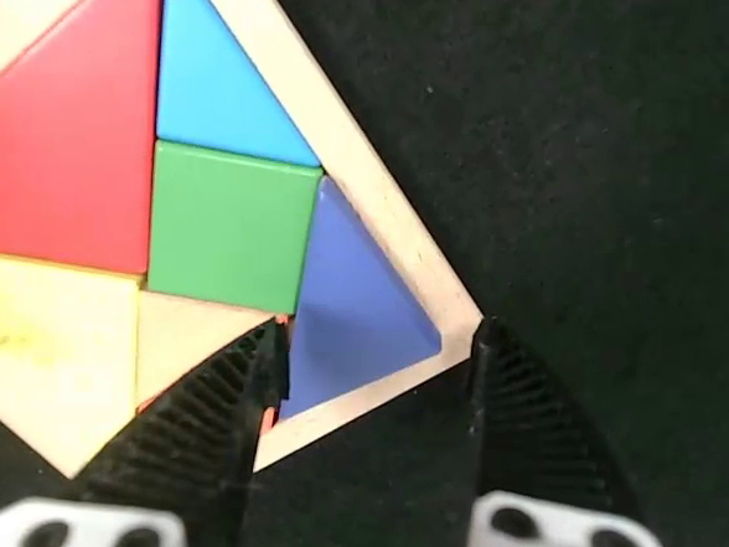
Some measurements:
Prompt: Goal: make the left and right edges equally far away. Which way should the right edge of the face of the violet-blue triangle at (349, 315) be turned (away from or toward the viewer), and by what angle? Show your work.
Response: Normal (right, down, forward): [0.04, 0.43, -0.90]
Result: Turn it 1° toward the viewer.

